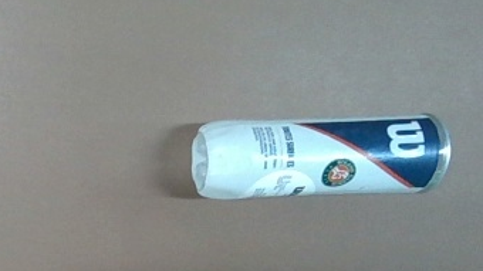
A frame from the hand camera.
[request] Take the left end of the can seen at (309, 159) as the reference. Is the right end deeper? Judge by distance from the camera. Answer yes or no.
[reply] Yes.
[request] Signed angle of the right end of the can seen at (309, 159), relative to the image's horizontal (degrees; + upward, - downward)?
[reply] 1
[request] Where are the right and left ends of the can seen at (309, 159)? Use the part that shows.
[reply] (449, 155) and (192, 161)
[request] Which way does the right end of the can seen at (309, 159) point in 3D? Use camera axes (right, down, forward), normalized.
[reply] (0.96, 0.01, 0.30)
